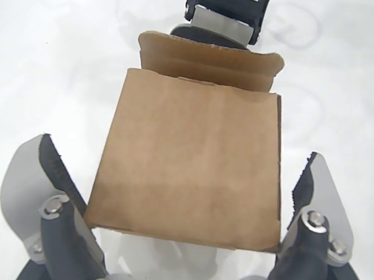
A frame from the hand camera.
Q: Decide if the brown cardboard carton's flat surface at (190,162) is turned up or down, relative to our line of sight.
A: Up
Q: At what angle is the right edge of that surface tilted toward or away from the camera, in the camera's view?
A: 6 degrees away from the camera
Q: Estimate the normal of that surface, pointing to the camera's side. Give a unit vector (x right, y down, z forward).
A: (0.09, -0.40, -0.91)
